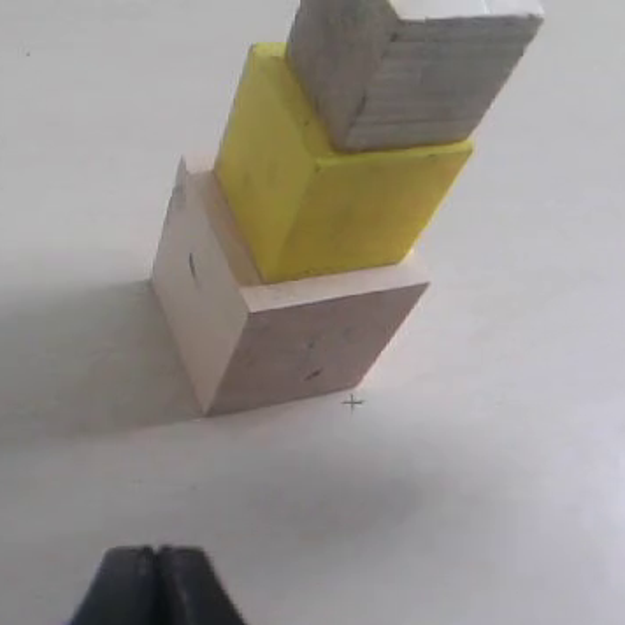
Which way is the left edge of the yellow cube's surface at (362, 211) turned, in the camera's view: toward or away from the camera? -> Toward
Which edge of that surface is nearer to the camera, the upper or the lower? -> Upper
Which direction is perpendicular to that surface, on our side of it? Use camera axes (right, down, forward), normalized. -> (0.38, 0.79, -0.48)
